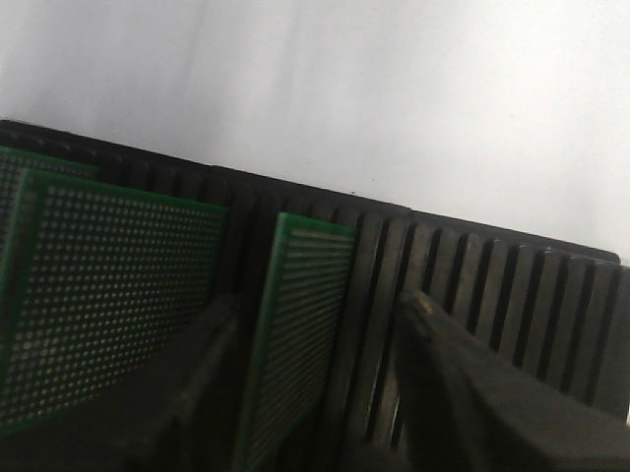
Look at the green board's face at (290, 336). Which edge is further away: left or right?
Right.
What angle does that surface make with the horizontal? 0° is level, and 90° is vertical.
72°.
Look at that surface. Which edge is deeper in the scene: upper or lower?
Lower.
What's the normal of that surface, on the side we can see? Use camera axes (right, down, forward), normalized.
x=0.93, y=0.20, z=-0.30
